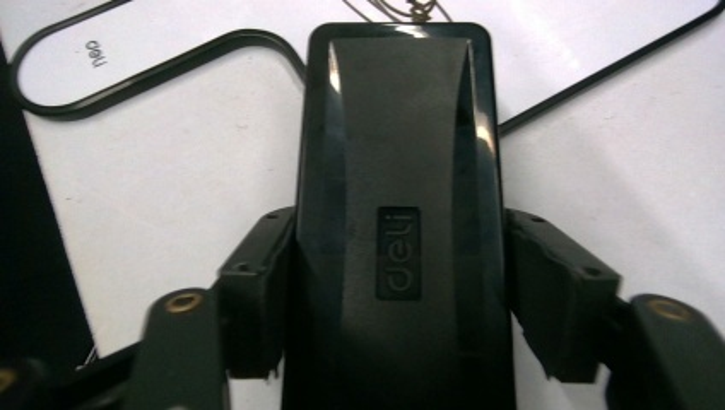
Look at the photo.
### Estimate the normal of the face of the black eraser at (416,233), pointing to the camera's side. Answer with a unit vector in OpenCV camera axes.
(-0.05, -0.26, -0.96)

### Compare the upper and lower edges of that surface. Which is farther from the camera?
upper

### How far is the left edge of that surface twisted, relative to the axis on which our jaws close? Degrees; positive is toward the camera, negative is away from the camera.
-3

